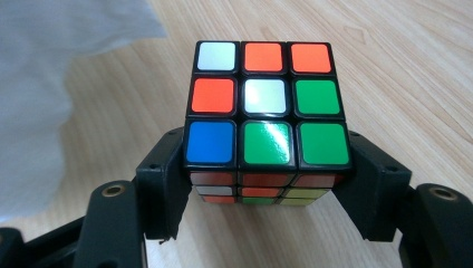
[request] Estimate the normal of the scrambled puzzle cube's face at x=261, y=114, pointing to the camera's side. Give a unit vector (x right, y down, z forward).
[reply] (-0.01, -0.44, -0.90)
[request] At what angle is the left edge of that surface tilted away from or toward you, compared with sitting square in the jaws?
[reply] 1° away from me.
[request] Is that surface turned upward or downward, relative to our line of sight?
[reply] Upward.
